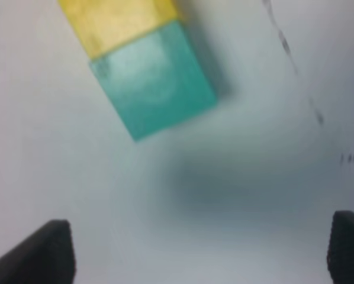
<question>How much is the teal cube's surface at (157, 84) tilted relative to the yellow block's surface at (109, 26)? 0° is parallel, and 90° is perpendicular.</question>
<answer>3°</answer>
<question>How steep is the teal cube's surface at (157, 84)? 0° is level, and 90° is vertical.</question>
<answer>3°</answer>
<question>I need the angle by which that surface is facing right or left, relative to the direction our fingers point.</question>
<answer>left by 3°</answer>
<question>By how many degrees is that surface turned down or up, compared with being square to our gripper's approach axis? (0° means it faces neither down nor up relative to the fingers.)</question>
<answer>up by 8°</answer>
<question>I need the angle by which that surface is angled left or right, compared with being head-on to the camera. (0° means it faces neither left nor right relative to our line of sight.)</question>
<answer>left by 5°</answer>
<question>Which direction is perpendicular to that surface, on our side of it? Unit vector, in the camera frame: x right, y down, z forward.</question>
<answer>[-0.04, 0.25, -0.97]</answer>
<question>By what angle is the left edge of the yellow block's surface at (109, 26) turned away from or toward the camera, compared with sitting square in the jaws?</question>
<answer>away by 5°</answer>
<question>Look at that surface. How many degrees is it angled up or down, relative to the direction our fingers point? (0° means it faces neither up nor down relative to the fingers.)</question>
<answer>up by 7°</answer>
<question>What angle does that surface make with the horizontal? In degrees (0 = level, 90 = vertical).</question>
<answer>0°</answer>
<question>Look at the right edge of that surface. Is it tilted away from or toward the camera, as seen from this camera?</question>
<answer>toward</answer>
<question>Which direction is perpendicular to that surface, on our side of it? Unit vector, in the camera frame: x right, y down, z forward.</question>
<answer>[-0.08, 0.27, -0.96]</answer>
